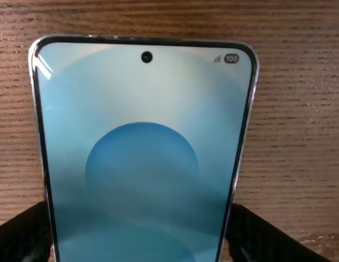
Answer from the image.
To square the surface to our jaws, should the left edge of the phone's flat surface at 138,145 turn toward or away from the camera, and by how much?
turn it away from the camera by 3 degrees
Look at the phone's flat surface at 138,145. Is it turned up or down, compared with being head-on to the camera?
down
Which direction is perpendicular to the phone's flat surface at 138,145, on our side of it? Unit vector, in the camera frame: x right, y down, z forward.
[0.16, 0.30, -0.94]
